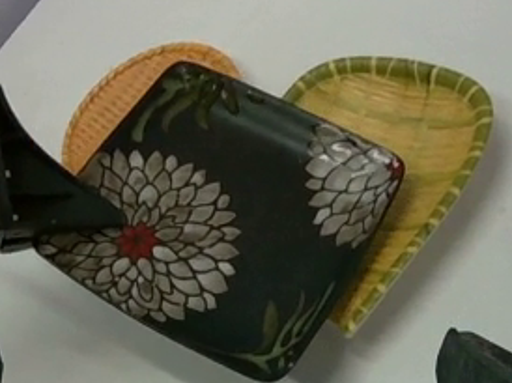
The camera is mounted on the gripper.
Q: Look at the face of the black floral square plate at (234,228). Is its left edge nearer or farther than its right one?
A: farther
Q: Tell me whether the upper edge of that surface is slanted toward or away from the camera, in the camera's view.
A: away from the camera
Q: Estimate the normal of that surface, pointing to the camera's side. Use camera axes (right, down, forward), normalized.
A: (-0.15, -0.44, -0.88)
